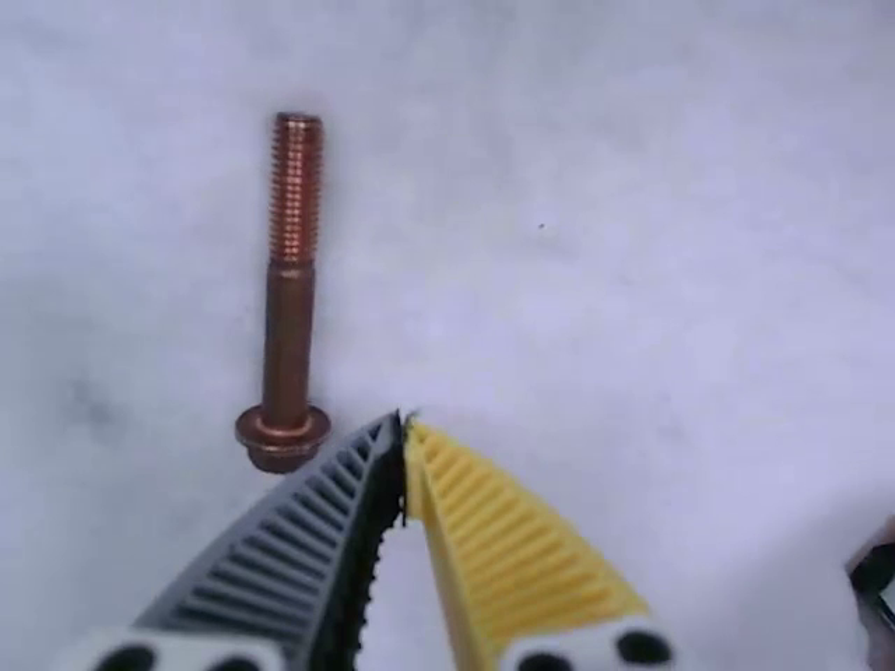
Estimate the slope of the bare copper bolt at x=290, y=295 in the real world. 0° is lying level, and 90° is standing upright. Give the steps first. Ends: upper x=299, y=113; lower x=280, y=471
Axis, lower to upper (right, down, forward): [0.15, -0.90, -0.41]
Up: [0.09, 0.46, -0.88]
Result: 2°
